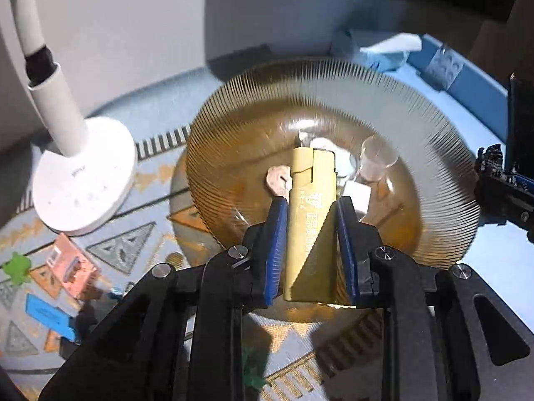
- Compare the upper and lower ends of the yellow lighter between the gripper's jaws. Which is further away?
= the upper end
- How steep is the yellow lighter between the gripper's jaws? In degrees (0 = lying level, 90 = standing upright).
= 11°
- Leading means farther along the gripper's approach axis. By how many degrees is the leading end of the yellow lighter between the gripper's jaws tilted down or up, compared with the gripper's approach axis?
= up by 41°
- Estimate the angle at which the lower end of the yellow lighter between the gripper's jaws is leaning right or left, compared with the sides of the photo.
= left by 2°
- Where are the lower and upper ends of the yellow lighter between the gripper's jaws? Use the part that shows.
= (309, 302) and (314, 147)
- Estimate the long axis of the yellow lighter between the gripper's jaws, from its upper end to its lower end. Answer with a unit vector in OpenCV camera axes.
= (-0.11, 0.94, -0.33)
